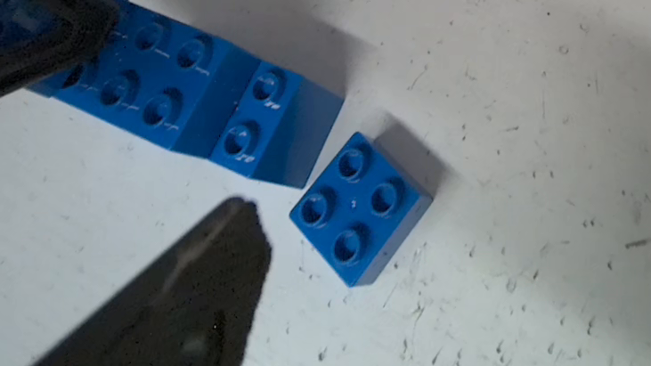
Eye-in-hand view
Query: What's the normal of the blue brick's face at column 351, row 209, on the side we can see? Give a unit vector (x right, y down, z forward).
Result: x=-0.37, y=-0.14, z=-0.92
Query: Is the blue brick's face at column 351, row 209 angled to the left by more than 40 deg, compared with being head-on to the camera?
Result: no
